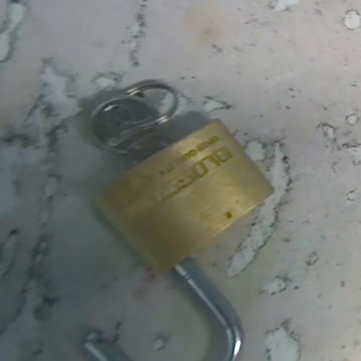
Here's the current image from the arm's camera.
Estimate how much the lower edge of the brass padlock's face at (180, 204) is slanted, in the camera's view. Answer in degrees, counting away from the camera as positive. -4
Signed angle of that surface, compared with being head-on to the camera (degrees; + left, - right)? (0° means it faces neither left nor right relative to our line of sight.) -2
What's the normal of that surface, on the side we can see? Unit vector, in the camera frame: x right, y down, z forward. (0.04, -0.11, -0.99)
